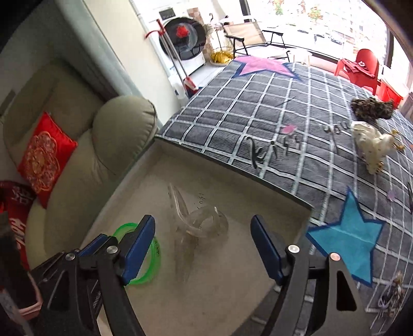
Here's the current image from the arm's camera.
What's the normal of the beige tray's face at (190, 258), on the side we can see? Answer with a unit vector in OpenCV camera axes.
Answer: [-0.25, -0.50, -0.83]
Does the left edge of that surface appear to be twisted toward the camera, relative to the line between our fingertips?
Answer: no
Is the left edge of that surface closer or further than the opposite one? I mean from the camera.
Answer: further
